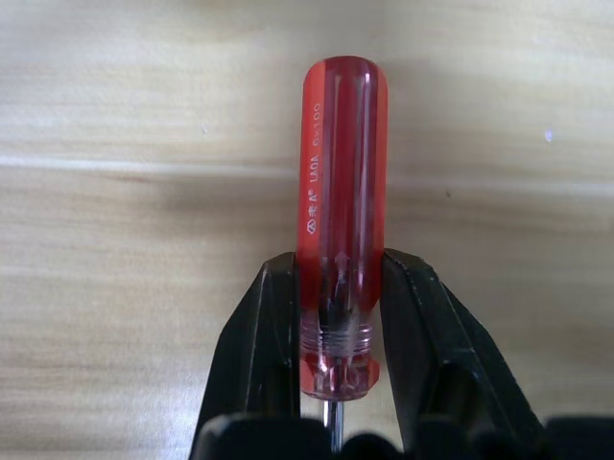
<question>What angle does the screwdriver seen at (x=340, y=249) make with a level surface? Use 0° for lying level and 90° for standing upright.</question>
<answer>4°</answer>
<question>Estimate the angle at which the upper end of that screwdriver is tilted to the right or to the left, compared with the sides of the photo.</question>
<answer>2° to the right</answer>
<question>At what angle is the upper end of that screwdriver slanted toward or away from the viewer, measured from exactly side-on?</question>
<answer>4° toward the viewer</answer>
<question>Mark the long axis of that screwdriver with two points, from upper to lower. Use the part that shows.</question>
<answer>(x=347, y=57) and (x=333, y=450)</answer>
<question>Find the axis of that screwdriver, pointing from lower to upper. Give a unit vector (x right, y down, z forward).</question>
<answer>x=0.03, y=-1.00, z=0.00</answer>
